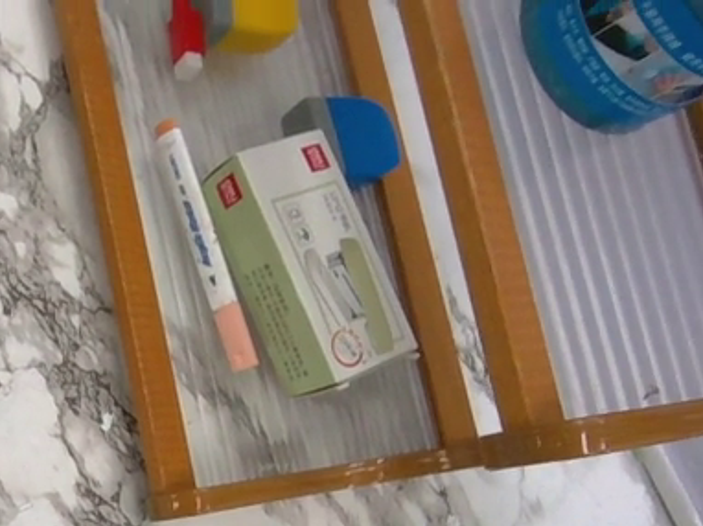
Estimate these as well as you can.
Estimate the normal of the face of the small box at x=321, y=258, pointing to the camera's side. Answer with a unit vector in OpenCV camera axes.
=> x=0.66, y=-0.34, z=-0.66
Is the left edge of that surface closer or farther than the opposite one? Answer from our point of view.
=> Closer.
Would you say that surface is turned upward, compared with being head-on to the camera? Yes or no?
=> Yes.
